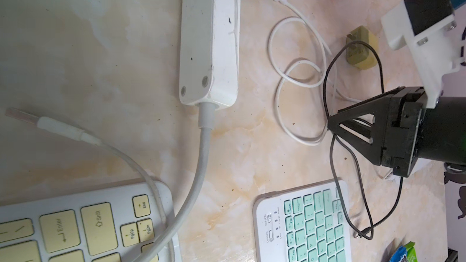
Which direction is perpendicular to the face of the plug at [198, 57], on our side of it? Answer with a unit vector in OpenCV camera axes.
x=-0.68, y=-0.19, z=-0.71
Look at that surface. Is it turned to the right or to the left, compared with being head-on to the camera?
left
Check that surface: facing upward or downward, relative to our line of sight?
up
